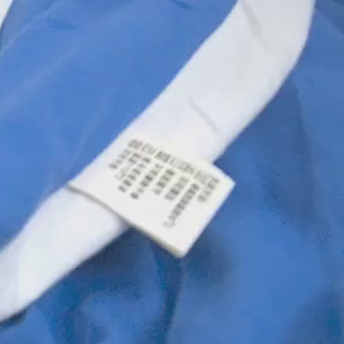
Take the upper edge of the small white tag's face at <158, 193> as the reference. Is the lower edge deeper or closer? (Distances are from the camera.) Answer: Closer
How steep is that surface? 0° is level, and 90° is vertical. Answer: 8 degrees
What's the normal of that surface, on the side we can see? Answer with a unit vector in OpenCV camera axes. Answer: (0.39, -0.67, -0.63)
